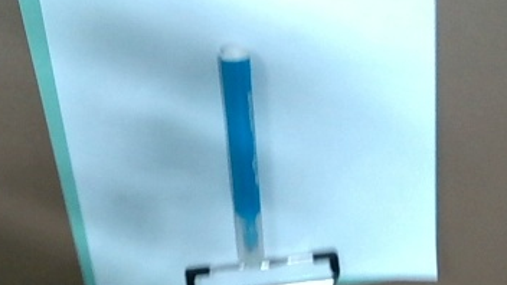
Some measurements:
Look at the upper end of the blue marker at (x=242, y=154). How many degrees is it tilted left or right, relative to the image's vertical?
left by 4°

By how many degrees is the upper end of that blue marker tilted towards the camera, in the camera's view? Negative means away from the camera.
21

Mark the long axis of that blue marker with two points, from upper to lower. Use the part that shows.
(x=234, y=45) and (x=251, y=264)

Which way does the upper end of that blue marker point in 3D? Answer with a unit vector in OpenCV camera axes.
[-0.07, -0.95, -0.32]

